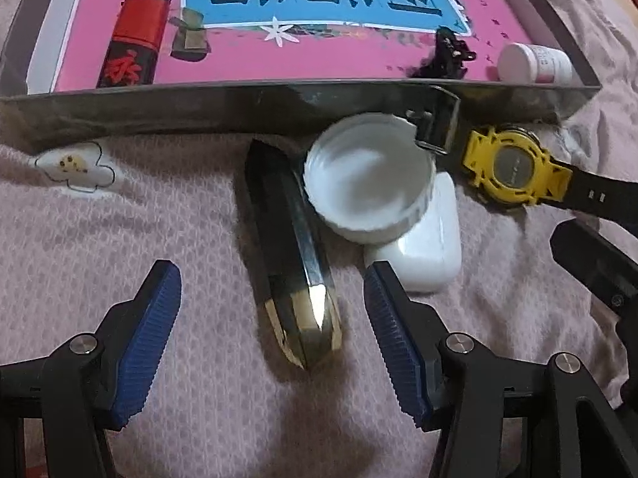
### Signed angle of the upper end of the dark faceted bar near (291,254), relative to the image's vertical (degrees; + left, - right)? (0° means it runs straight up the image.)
13

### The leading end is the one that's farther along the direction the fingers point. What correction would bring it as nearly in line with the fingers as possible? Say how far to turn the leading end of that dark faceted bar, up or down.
Turn it down by 44°.

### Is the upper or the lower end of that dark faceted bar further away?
The upper end.

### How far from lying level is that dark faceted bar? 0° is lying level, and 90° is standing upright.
6°.

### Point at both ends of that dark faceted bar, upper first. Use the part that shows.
(265,139) and (317,368)

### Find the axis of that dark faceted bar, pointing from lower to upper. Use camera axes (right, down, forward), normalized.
[-0.24, -0.92, 0.31]

